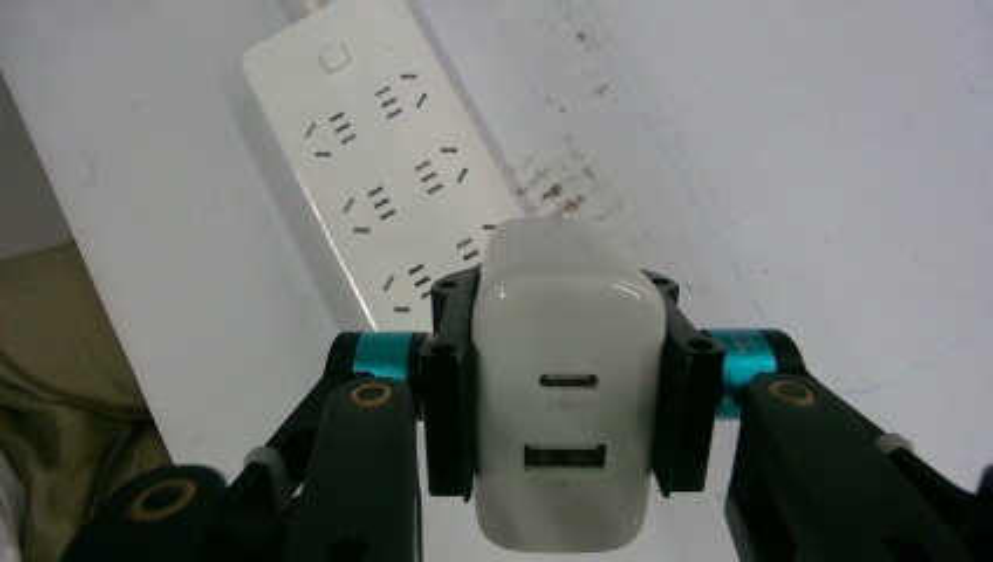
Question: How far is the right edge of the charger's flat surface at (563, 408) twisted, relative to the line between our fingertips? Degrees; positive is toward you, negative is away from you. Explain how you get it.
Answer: Normal (right, down, forward): [0.00, 0.27, -0.96]
Line between the fingertips: [1.00, 0.01, 0.01]
Result: 0

